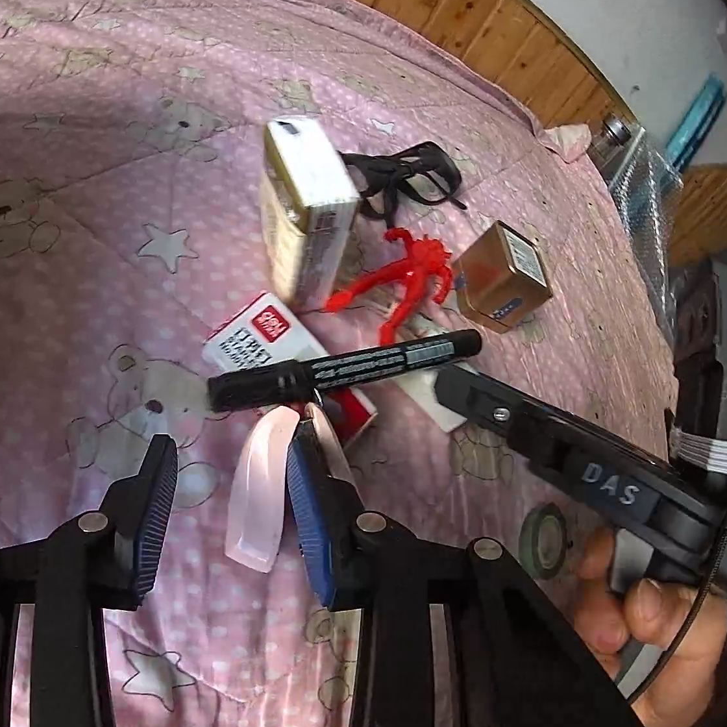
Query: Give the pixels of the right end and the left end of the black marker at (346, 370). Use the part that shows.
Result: (481, 340) and (208, 397)
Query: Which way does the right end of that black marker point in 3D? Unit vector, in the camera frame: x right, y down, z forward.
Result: (0.82, -0.16, 0.55)
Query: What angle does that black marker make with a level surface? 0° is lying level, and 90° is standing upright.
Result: 4°.
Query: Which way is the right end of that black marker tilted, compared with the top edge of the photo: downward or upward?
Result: Upward.
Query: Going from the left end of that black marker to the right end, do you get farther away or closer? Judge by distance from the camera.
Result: Farther away.
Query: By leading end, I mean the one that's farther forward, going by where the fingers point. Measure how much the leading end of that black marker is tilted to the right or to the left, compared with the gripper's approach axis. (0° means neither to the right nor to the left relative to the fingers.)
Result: To the right by 74°.
